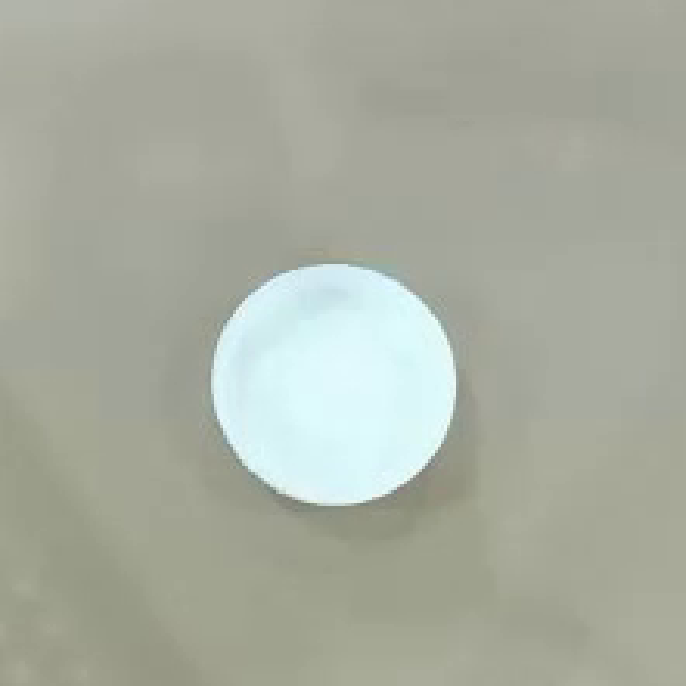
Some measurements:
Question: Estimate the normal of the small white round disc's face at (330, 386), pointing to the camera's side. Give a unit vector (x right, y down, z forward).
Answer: (0.12, -0.24, -0.96)

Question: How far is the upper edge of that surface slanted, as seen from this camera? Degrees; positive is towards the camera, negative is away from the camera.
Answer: -12

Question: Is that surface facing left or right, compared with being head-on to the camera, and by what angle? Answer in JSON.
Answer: {"direction": "right", "degrees": 6}

